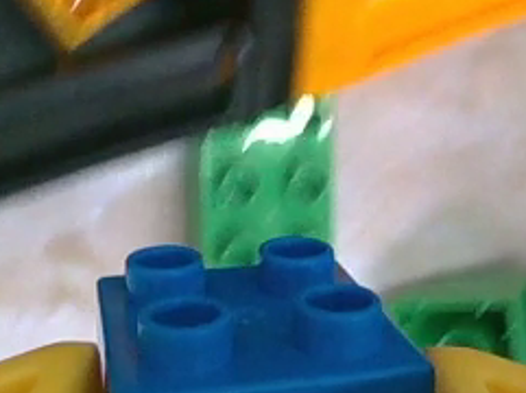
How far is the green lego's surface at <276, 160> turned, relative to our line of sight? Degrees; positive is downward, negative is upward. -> 2
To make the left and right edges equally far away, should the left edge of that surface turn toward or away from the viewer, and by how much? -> turn it away from the viewer by 17°
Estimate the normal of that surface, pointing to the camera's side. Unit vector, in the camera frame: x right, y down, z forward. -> (0.28, 0.07, -0.96)
